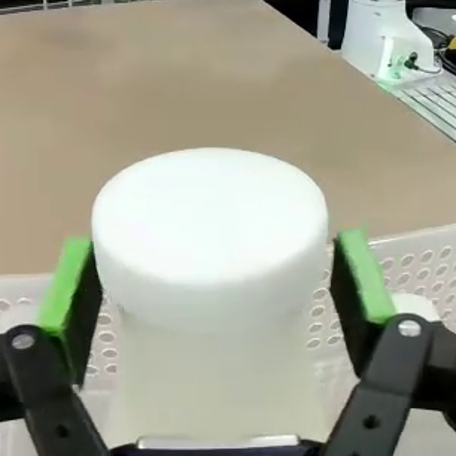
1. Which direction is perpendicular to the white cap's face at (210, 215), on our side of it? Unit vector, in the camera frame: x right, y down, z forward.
[0.00, -0.79, -0.61]
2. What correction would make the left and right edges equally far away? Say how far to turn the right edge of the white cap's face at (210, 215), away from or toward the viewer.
Turn it away from the viewer by 2°
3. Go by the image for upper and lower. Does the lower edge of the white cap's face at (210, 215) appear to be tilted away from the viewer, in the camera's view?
No
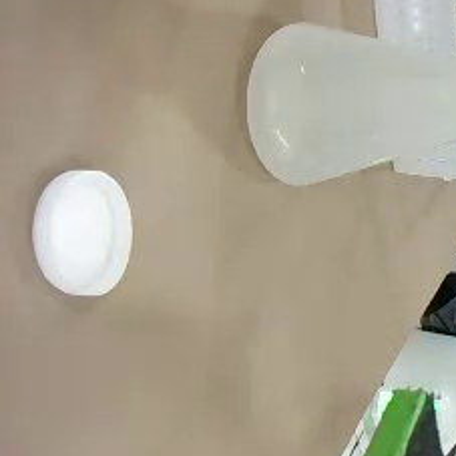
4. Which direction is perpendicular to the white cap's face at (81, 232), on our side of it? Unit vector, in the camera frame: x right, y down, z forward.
[0.81, 0.01, -0.59]
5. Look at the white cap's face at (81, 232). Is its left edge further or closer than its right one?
Closer
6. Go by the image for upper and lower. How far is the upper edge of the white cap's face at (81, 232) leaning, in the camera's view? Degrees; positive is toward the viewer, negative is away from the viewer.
1
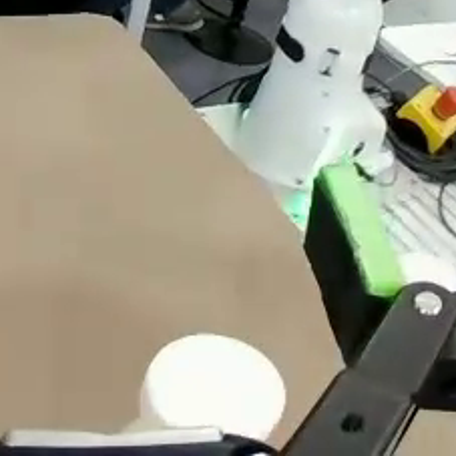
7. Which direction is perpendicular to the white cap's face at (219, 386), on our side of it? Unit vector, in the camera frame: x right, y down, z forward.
[0.24, -0.74, -0.63]
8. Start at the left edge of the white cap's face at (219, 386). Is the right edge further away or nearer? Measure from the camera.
Further away
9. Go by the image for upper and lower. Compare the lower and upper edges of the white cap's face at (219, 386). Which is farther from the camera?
The upper edge
